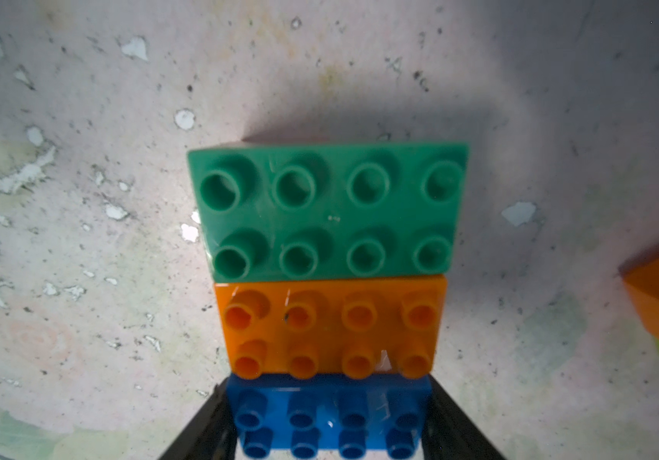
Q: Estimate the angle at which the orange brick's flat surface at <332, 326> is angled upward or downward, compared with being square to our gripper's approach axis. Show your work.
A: Normal (right, down, forward): x=0.02, y=0.34, z=-0.94
Fingers: x=-0.02, y=-0.43, z=0.90
Result: 5° upward.
